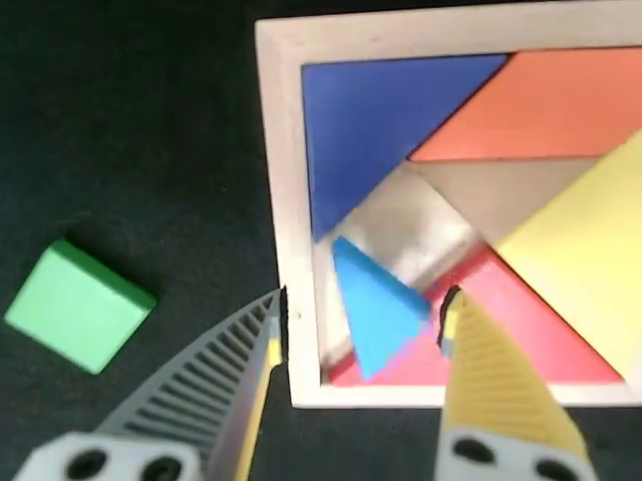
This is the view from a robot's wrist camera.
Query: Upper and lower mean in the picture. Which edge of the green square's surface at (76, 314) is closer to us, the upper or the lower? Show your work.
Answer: Normal (right, down, forward): x=-0.03, y=0.45, z=-0.89
Result: Upper
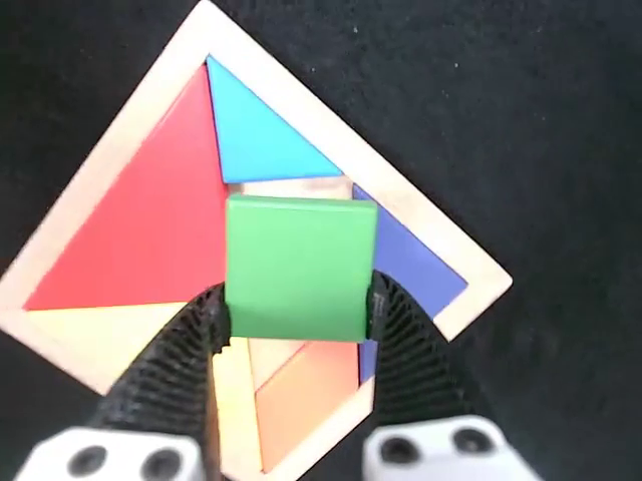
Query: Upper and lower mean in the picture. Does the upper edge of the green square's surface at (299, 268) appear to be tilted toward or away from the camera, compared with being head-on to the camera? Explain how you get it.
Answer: Normal (right, down, forward): x=0.03, y=0.22, z=-0.97
Result: Toward
